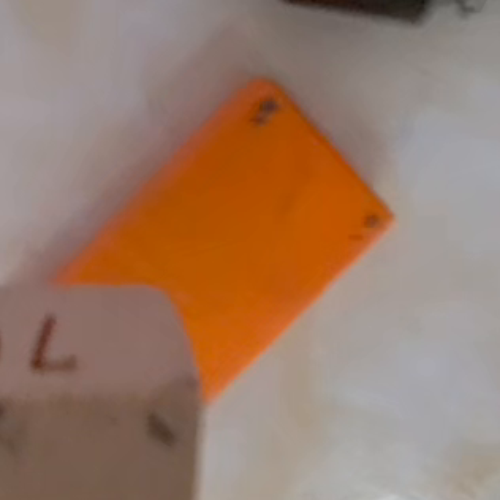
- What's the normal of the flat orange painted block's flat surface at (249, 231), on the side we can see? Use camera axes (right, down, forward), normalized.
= x=0.18, y=0.18, z=-0.97
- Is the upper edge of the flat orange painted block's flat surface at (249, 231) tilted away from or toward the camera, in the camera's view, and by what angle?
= Toward by 10°.
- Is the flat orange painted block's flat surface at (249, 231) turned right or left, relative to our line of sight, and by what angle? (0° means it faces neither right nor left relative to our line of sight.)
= Right by 10°.
